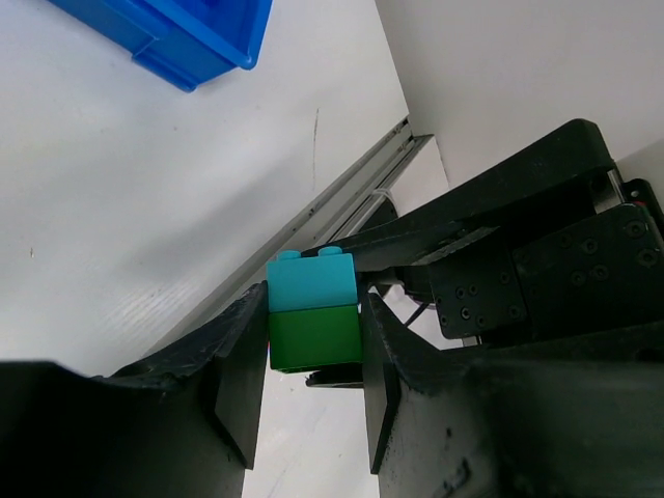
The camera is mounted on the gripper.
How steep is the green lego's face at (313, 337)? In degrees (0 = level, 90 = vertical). 48 deg.
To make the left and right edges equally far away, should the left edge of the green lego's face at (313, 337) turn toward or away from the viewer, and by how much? Turn it away from the viewer by 1 deg.
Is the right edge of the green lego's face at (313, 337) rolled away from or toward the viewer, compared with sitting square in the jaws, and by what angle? Away by 3 deg.
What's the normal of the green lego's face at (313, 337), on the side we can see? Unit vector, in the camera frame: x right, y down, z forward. x=0.06, y=-0.22, z=-0.97
